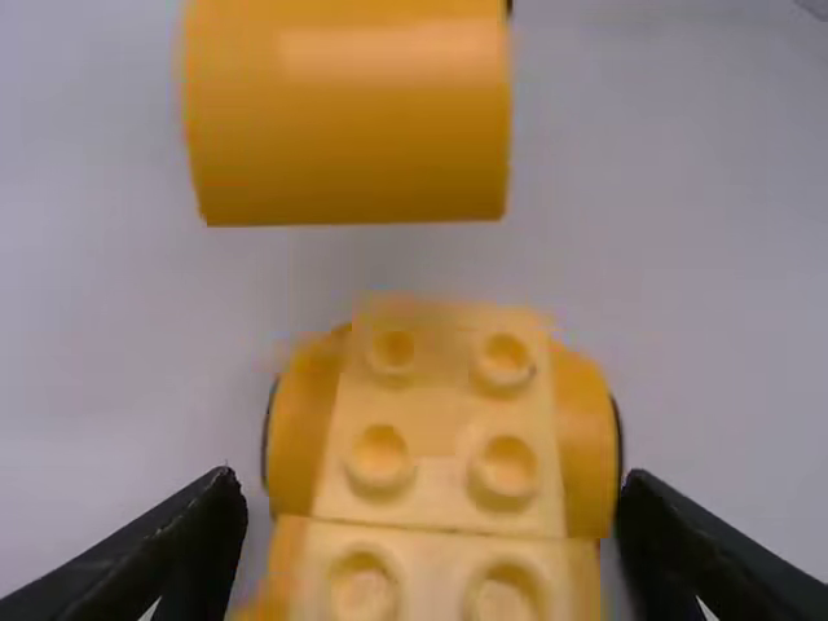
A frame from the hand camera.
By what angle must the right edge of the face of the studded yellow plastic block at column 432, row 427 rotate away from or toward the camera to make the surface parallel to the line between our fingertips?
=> 0 degrees.
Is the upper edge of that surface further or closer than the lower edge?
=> Further.
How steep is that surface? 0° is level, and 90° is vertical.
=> 3 degrees.
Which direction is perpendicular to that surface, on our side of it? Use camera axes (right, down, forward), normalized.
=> [-0.02, -0.61, -0.79]
